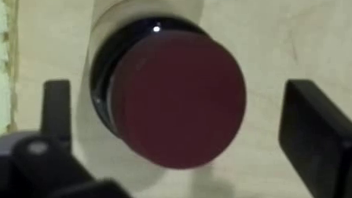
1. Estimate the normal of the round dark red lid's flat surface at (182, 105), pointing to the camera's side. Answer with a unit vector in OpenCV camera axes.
[0.23, 0.21, -0.95]
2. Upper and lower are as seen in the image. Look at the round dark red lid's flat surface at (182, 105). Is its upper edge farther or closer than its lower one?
closer
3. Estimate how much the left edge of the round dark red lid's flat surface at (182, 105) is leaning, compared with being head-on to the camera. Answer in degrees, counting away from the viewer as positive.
-15
